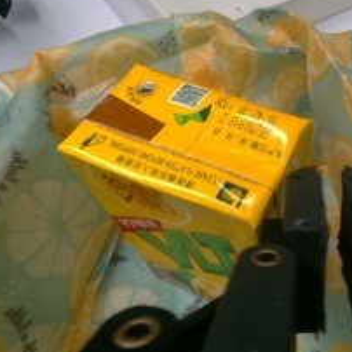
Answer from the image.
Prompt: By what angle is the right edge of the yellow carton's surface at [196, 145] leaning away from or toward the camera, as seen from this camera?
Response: 14 degrees toward the camera.

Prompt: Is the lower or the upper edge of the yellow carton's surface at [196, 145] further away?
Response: The upper edge.

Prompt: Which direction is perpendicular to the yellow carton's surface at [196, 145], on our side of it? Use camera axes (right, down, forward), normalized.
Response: (-0.23, -0.53, -0.81)

